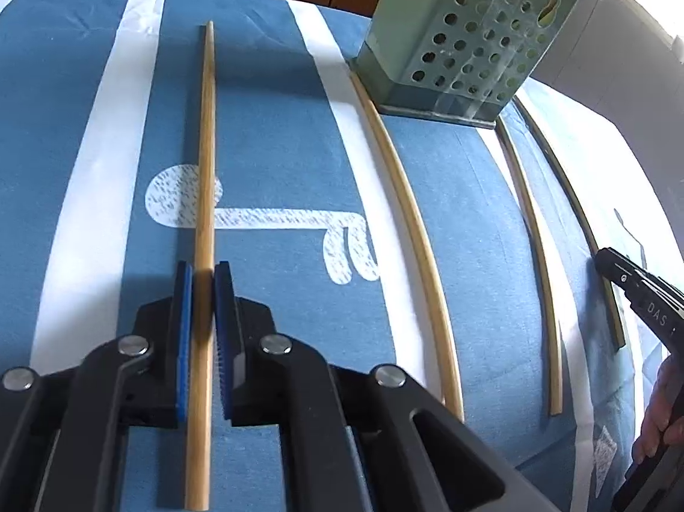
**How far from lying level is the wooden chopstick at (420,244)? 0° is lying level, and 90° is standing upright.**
1 degree.

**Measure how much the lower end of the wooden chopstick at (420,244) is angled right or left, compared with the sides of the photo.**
Right by 16 degrees.

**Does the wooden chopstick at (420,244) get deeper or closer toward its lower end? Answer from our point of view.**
Closer.

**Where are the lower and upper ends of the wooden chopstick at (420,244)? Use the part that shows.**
(456,423) and (352,72)

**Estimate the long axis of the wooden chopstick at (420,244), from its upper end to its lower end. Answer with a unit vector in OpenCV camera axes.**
x=0.19, y=0.89, z=-0.41

